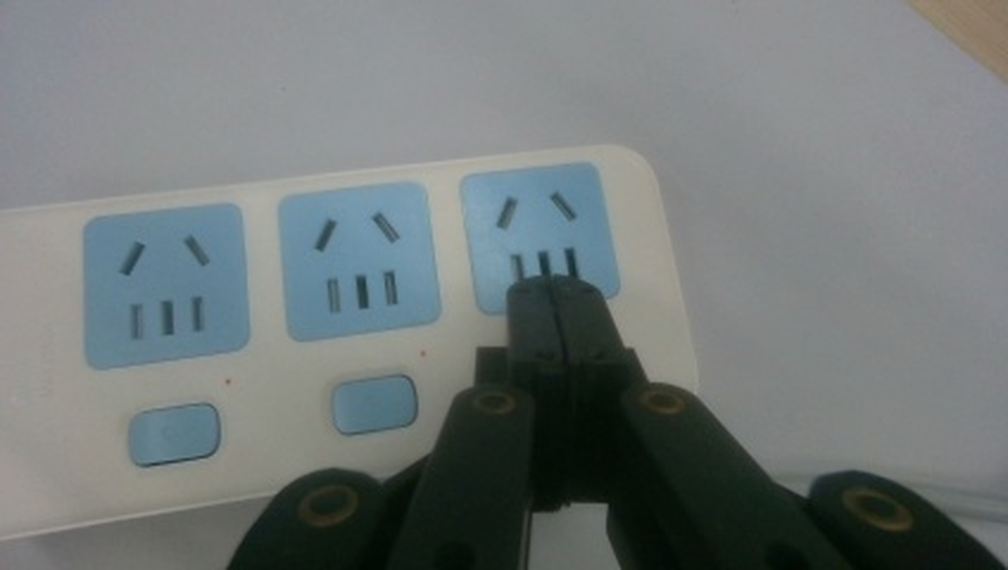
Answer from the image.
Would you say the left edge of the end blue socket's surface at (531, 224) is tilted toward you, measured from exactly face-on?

yes

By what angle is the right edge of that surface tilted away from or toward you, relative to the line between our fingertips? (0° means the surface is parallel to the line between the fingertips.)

5° away

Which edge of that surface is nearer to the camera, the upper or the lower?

lower

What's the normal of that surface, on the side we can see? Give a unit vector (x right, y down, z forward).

[0.10, -0.19, -0.98]

